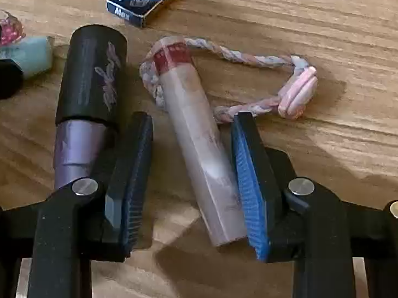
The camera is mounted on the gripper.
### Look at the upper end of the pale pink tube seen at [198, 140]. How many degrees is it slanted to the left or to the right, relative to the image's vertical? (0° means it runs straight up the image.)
left by 18°

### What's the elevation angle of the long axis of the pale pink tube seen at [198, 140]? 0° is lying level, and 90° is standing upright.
5°

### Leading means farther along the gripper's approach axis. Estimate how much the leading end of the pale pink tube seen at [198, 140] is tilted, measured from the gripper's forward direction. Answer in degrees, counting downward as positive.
-38

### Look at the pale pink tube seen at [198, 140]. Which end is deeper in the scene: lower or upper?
upper

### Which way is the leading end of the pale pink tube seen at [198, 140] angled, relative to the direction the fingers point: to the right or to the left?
left

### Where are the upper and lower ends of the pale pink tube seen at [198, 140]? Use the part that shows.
[165, 37] and [233, 241]

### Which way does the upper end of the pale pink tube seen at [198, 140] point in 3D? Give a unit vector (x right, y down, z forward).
(-0.29, -0.91, 0.29)

